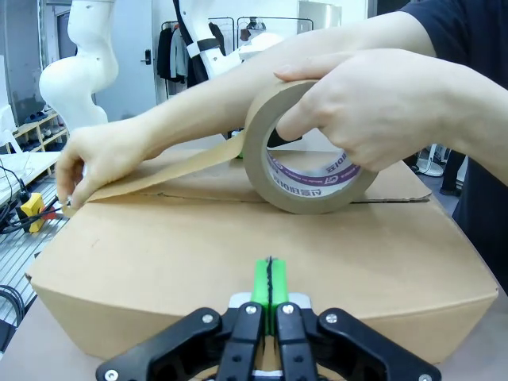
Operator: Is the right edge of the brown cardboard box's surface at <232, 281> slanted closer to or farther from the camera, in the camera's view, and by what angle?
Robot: 4 degrees closer to the camera
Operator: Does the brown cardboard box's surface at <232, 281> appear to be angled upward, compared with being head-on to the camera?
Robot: yep
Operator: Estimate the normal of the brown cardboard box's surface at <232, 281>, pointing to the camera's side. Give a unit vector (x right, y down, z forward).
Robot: x=0.00, y=-0.87, z=-0.50
